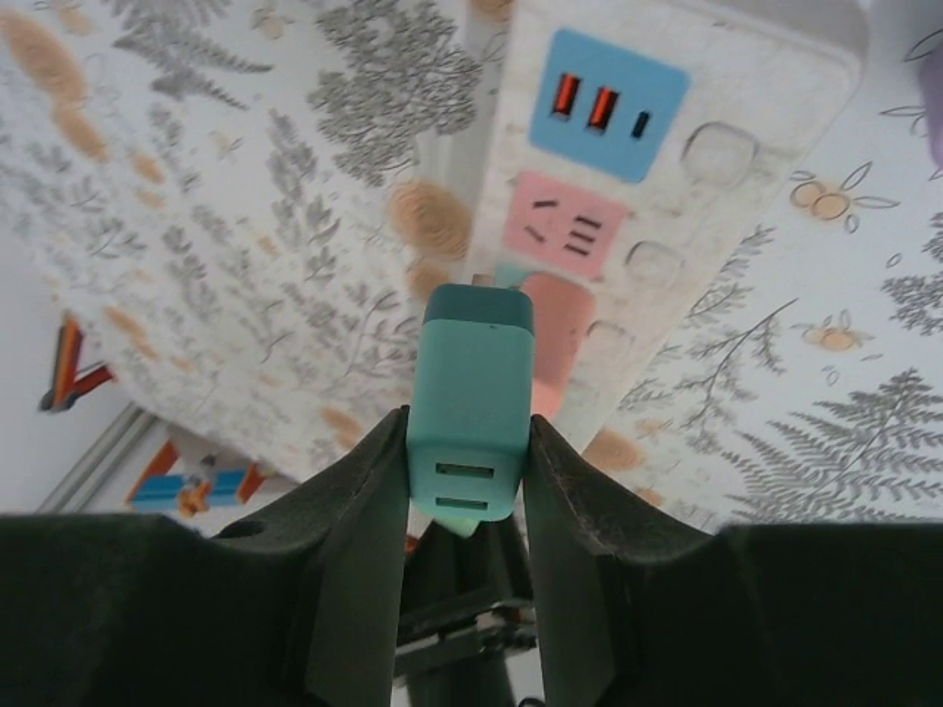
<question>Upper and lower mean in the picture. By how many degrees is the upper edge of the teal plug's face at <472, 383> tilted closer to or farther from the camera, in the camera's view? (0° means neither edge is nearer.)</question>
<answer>23 degrees farther.</answer>
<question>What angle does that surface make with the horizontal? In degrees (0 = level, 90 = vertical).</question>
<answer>84 degrees.</answer>
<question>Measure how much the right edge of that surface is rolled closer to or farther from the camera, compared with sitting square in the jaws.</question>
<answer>5 degrees farther.</answer>
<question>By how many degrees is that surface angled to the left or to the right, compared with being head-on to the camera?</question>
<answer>6 degrees right.</answer>
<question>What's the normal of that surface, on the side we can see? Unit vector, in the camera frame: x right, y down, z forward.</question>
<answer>[0.09, -0.44, -0.89]</answer>
